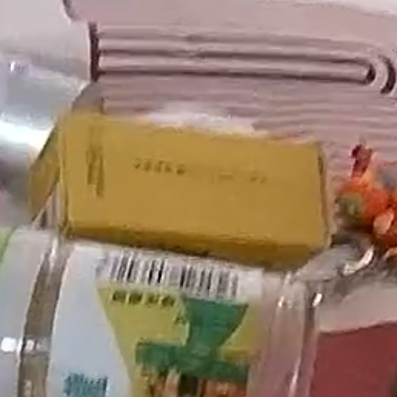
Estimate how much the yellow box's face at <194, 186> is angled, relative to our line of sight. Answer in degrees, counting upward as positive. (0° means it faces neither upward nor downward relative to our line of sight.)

26

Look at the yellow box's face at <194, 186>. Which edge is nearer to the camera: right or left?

The left edge

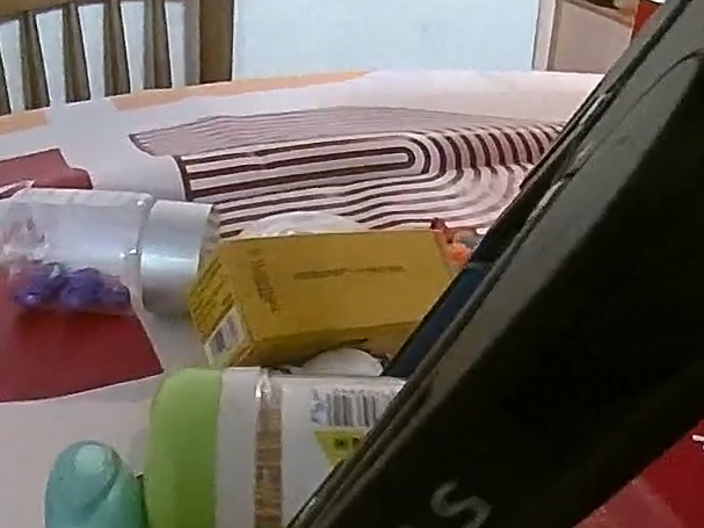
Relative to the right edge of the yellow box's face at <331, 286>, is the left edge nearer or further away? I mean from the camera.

Nearer

